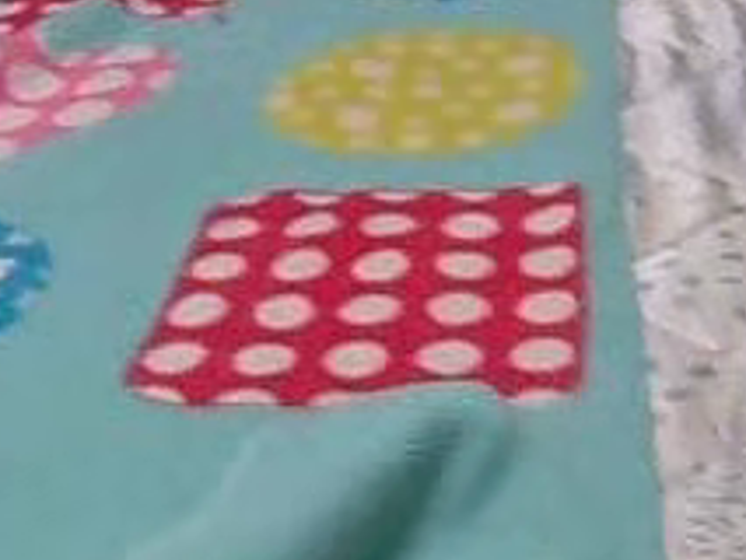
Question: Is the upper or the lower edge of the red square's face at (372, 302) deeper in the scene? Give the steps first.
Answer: Normal (right, down, forward): (-0.06, -0.89, -0.46)
Result: the upper edge

